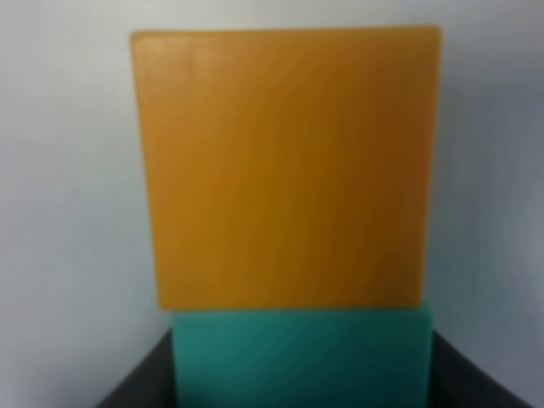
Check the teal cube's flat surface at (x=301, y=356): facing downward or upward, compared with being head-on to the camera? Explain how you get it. Normal (right, down, forward): x=-0.02, y=0.30, z=-0.95
Result: down
